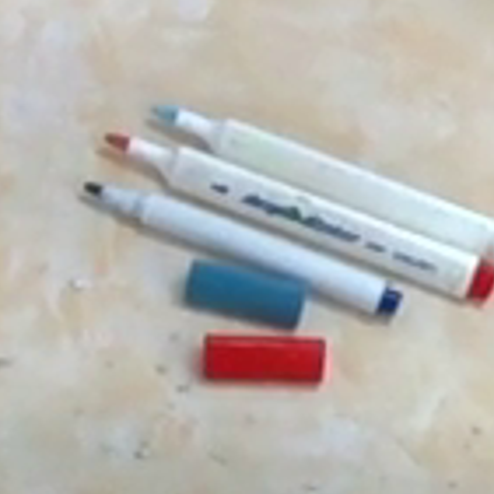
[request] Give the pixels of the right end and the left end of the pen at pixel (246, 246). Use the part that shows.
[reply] (398, 303) and (83, 184)
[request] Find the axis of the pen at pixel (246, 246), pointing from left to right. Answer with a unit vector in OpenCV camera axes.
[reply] [0.92, 0.37, -0.15]
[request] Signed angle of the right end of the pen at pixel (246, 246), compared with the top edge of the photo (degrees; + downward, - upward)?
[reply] 21
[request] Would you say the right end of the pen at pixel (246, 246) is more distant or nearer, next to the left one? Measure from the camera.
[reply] Nearer
